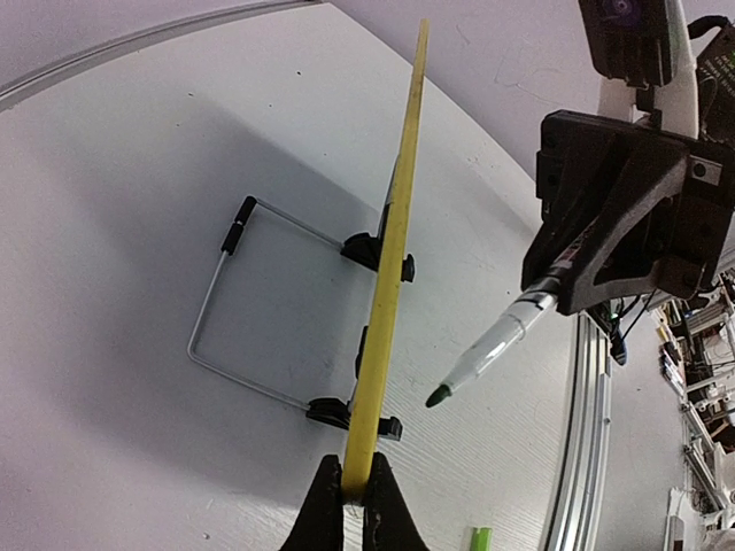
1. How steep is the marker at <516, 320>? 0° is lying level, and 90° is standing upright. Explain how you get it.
Ends: upper <595, 224>; lower <428, 409>
Axis, lower to upper (right, down, forward): x=0.74, y=-0.56, z=0.37
Up: x=0.51, y=-0.45, z=-0.73
Result: 21°
